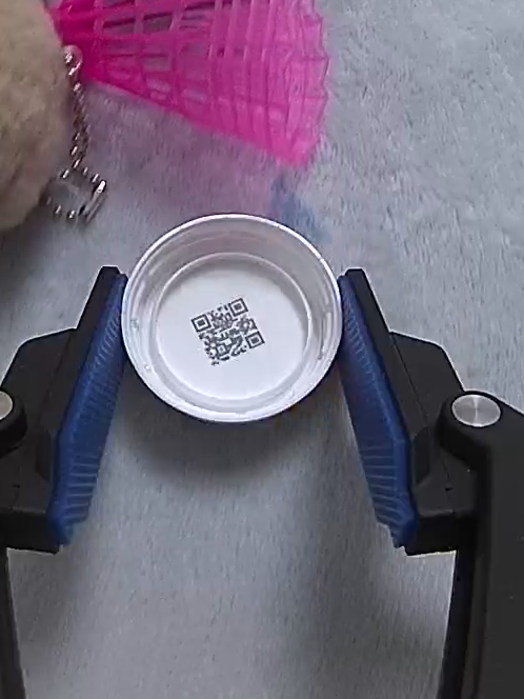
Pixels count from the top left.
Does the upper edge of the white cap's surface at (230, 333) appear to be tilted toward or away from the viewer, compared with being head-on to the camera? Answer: away from the viewer
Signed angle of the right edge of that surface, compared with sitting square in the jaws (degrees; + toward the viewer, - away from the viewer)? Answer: 0
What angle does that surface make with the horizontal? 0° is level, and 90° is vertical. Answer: 1°
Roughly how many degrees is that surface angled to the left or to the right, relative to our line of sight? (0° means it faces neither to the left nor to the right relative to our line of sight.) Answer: 1° to the right
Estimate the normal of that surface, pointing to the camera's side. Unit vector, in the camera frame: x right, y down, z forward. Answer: (0.05, -0.24, -0.97)
